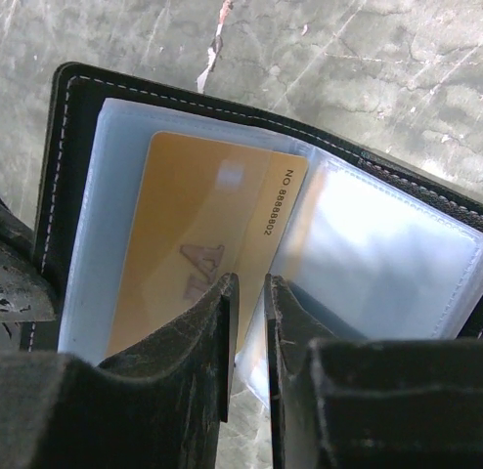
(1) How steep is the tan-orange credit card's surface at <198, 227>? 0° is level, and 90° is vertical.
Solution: 69 deg.
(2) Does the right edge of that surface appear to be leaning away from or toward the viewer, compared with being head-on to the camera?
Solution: Away from the viewer.
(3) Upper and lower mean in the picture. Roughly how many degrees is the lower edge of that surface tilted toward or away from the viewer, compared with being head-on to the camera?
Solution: Away from the viewer by 33 deg.
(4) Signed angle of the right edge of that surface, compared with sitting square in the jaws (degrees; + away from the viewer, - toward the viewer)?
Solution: 26
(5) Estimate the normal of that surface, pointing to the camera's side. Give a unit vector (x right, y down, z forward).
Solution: x=0.40, y=0.53, z=-0.75
